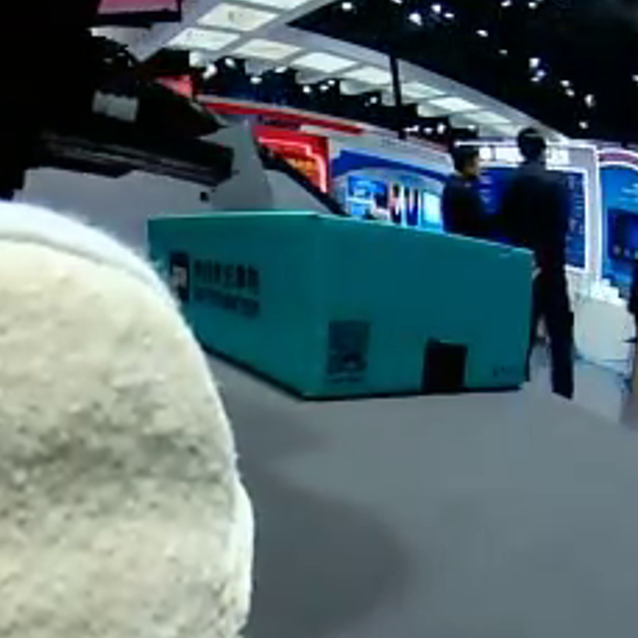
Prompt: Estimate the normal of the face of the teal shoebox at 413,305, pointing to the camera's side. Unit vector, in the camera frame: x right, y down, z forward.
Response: x=0.58, y=0.15, z=-0.80

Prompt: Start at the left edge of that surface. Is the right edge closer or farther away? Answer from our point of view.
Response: farther away

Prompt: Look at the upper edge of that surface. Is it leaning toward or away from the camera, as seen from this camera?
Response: toward

